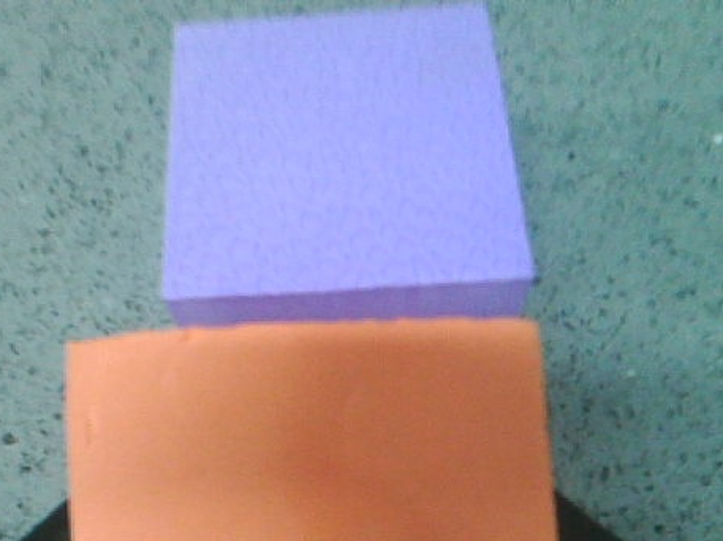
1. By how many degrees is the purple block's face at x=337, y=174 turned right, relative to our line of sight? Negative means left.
-4
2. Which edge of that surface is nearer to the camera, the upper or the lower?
Lower.
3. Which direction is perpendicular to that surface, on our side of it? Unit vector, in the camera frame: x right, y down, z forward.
x=-0.02, y=-0.52, z=-0.86
